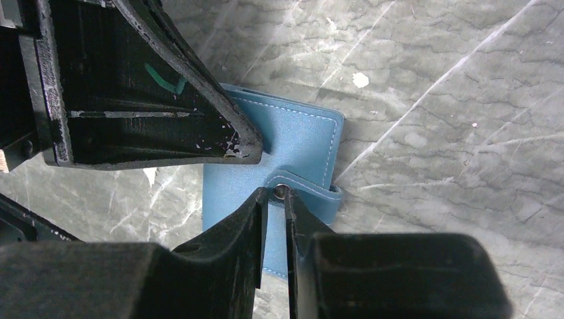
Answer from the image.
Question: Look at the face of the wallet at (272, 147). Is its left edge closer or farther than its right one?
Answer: farther

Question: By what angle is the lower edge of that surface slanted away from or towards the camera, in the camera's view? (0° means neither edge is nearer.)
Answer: 17° away from the camera

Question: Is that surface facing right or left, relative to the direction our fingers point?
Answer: left

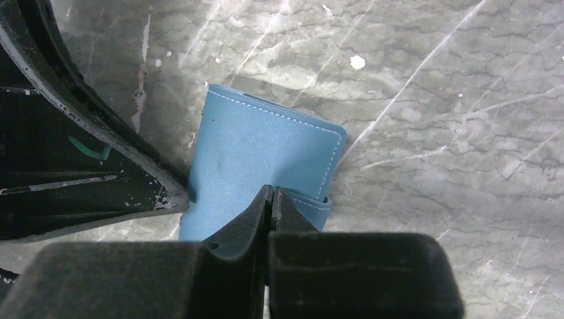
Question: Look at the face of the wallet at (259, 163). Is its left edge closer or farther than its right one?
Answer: farther

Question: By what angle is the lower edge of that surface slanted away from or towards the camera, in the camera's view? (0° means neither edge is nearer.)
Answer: 16° away from the camera

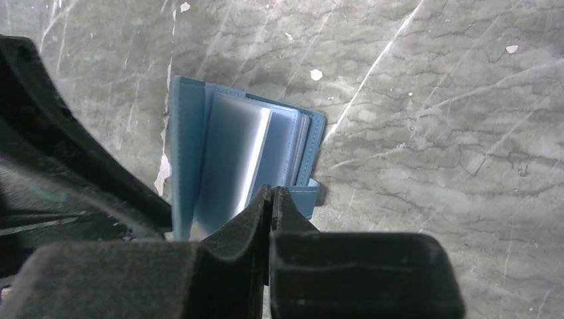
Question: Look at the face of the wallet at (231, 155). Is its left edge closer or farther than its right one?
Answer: farther

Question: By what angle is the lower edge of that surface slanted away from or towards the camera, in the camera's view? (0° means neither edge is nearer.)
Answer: 6° away from the camera

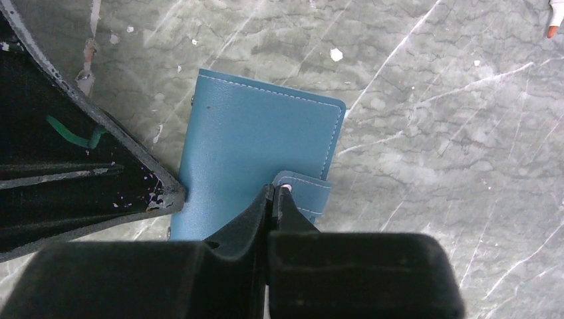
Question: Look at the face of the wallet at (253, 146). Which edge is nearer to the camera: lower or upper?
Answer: the upper edge

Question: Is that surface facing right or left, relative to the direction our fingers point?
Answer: right

